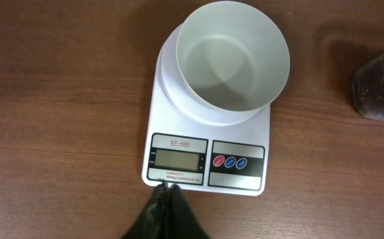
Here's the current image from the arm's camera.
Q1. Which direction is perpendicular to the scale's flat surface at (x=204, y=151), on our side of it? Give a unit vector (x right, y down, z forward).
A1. [0.20, -0.07, -0.98]

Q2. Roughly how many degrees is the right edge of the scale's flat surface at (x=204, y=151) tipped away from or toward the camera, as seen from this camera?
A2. Away from the camera by 15°.

